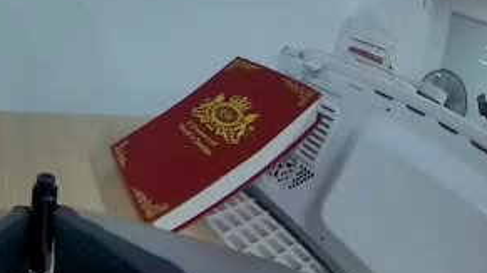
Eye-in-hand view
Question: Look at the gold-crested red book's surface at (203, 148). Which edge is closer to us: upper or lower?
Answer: The lower edge

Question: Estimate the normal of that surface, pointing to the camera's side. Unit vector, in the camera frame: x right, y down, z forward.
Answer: (-0.16, -0.63, -0.76)

